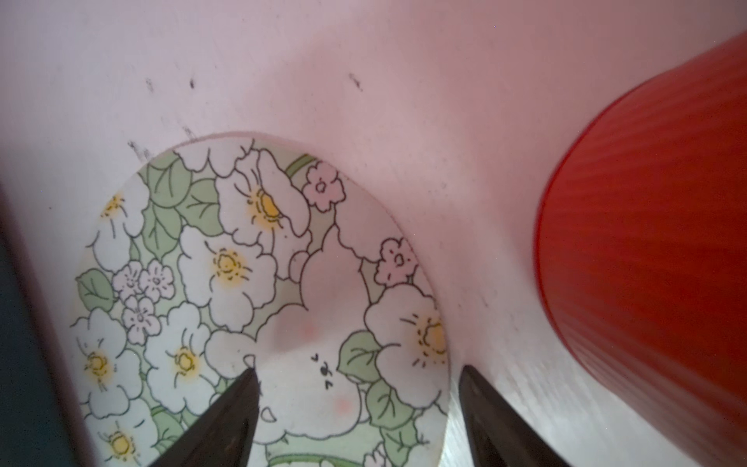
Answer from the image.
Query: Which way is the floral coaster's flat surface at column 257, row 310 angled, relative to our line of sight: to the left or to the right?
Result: left
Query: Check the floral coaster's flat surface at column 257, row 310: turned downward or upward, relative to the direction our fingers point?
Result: up
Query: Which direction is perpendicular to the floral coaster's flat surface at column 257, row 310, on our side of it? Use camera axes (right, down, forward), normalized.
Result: (-0.14, 0.04, -0.99)
